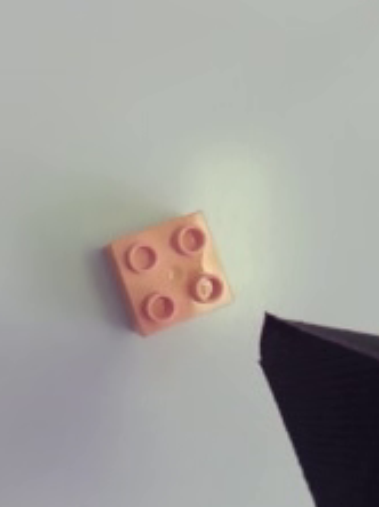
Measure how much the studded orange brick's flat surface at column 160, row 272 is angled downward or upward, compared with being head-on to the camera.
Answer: 1 degree upward
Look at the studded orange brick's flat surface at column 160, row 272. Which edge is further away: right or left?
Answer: The right edge
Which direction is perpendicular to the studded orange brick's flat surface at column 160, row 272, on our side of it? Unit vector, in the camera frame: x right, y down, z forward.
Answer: x=0.27, y=-0.05, z=-0.96
